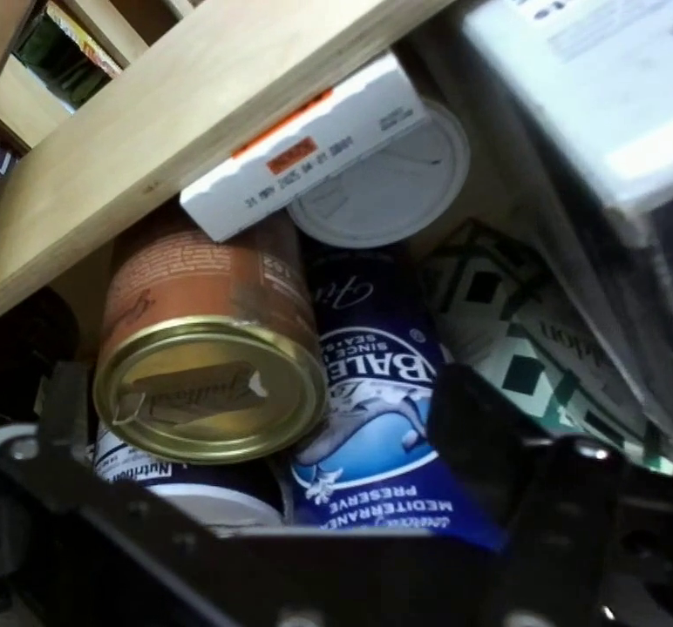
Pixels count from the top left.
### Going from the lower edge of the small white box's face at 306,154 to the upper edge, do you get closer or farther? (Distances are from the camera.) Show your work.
Normal (right, down, forward): (0.11, 0.66, -0.74)
Result: Closer.

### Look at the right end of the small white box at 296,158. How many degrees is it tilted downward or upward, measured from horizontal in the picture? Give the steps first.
Ends: right 412,85; left 192,222
Result: 32 deg upward.

